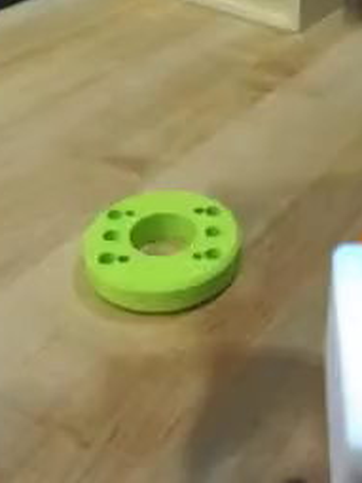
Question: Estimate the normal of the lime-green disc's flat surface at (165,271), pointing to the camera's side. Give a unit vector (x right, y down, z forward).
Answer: x=-0.06, y=-0.74, z=-0.67

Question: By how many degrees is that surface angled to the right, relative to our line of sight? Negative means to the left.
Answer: -6

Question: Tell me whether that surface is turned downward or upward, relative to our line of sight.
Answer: Up.

